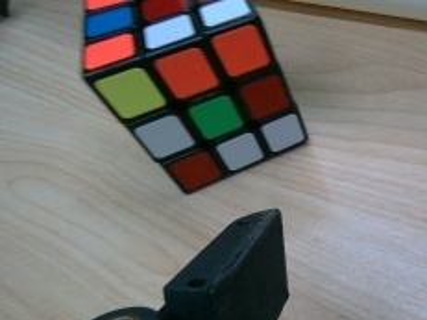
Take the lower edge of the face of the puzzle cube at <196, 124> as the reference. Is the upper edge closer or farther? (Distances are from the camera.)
Closer

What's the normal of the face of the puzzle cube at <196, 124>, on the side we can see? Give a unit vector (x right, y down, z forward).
x=0.16, y=0.61, z=-0.78

